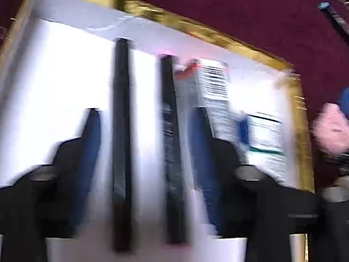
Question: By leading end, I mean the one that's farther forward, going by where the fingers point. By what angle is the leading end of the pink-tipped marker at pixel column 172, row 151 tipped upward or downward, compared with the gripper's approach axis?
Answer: upward by 44 degrees

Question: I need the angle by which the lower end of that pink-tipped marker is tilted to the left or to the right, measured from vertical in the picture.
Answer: to the right by 4 degrees

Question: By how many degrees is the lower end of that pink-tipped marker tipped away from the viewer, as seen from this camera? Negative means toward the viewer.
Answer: -11

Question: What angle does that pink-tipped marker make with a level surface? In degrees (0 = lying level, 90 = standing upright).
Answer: 1 degree

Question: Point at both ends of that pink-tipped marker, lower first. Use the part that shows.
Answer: column 177, row 246 and column 165, row 55

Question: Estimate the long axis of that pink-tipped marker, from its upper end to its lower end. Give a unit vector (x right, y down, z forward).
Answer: [0.07, 0.97, -0.23]

